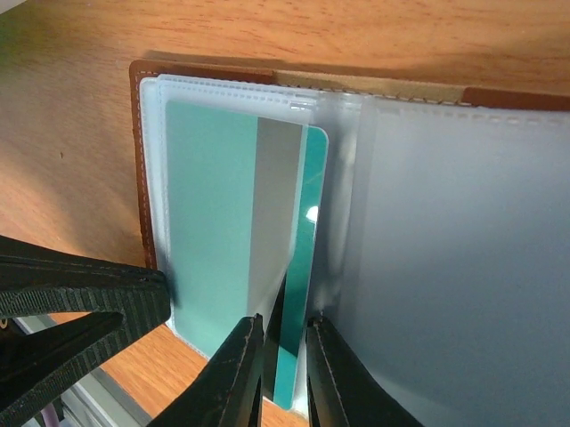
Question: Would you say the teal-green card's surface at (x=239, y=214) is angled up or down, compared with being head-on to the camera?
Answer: Down.

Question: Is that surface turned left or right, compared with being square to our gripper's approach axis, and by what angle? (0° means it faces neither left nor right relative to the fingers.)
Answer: Left by 36°.

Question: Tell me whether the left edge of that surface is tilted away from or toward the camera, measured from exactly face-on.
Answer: Away from the camera.

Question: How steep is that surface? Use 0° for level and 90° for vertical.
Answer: 2°.

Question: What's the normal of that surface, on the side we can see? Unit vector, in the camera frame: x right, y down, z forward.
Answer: [-0.59, 0.26, -0.77]

